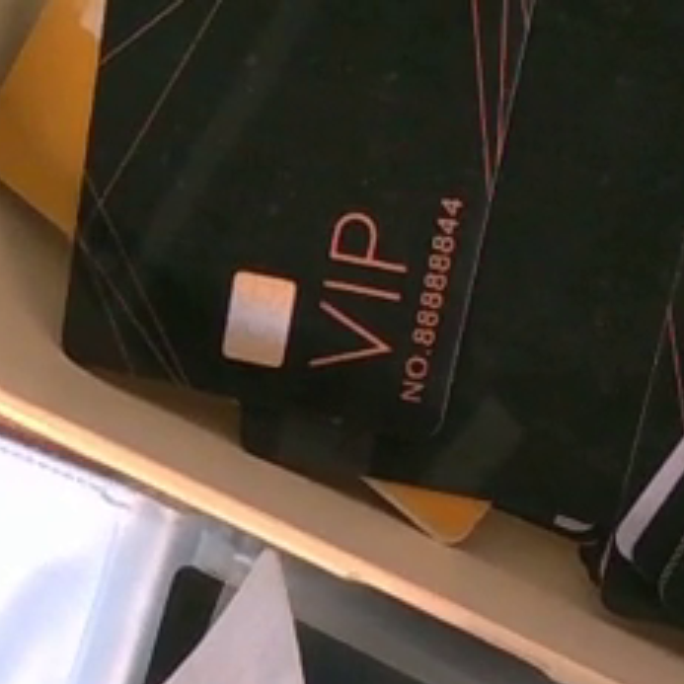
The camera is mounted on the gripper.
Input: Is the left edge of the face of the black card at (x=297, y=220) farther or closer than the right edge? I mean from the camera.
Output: Farther
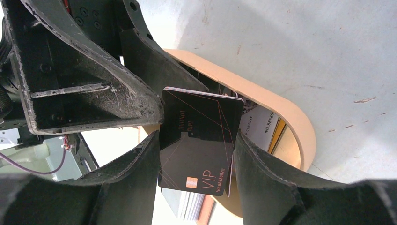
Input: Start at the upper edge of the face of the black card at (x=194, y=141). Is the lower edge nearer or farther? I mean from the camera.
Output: Farther
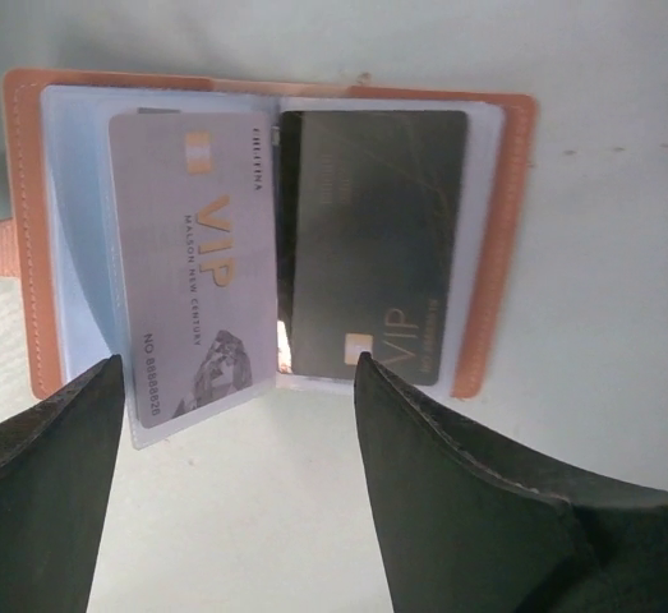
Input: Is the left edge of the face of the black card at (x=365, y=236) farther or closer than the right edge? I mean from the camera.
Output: Closer
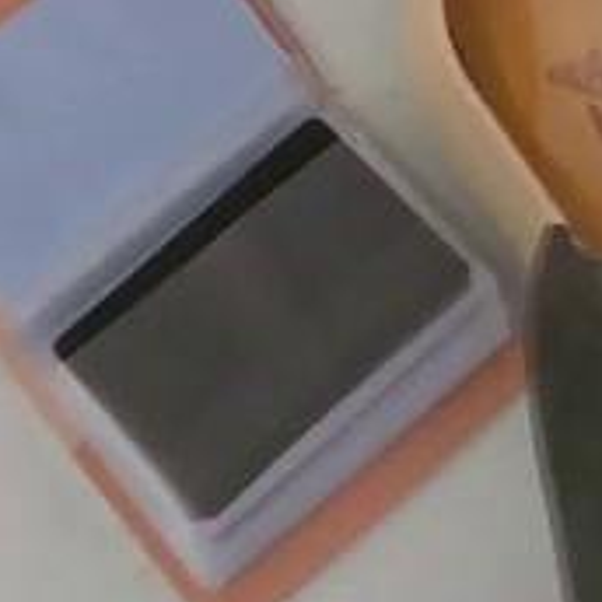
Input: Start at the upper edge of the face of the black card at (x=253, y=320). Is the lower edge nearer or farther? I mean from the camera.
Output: Nearer
